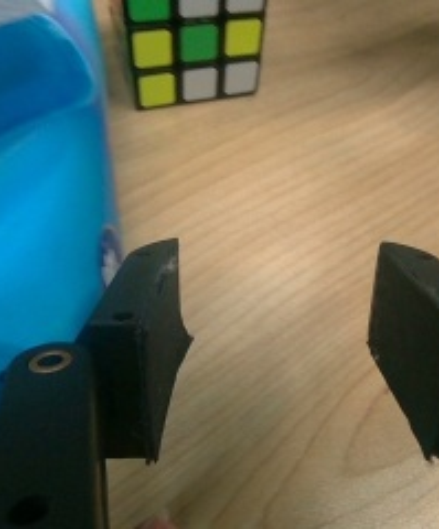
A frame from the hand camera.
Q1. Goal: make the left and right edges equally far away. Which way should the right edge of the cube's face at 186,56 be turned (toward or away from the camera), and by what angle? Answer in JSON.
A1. {"turn": "toward", "degrees": 16}

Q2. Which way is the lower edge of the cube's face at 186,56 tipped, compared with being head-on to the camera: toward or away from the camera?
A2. Away.

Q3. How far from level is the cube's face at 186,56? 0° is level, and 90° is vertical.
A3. 85 degrees.

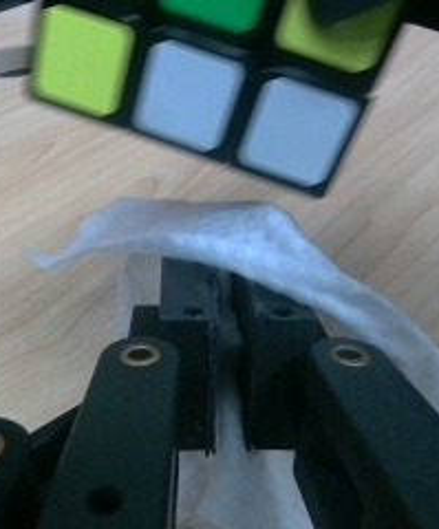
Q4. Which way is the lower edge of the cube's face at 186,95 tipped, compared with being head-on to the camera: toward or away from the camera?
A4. Away.

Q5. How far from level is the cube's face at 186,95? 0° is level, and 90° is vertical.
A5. 71 degrees.

